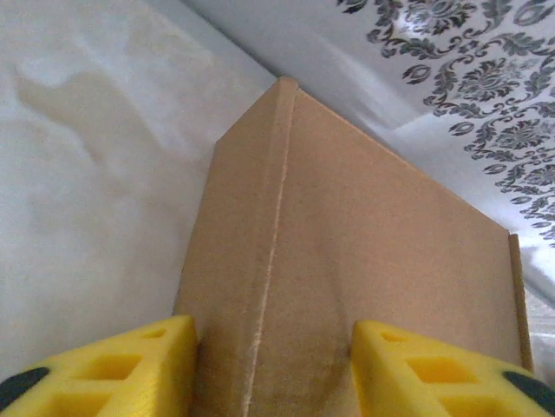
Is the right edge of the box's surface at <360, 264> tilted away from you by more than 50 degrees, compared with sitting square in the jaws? No
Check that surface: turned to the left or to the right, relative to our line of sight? Right
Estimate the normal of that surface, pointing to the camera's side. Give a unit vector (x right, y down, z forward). (0.58, -0.20, -0.79)
